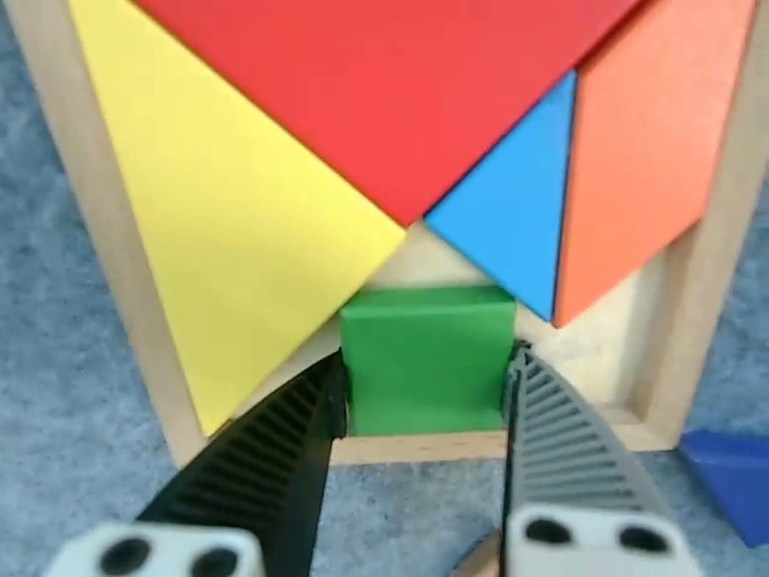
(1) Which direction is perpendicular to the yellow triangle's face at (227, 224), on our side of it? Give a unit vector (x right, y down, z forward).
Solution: [-0.02, 0.51, -0.86]
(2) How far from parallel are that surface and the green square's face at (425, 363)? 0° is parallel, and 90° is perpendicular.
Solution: 1°
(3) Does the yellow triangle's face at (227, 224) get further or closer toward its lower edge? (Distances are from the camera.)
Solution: further
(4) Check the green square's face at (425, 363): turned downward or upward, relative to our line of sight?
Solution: down
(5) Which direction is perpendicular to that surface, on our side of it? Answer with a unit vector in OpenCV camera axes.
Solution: [-0.01, 0.53, -0.85]
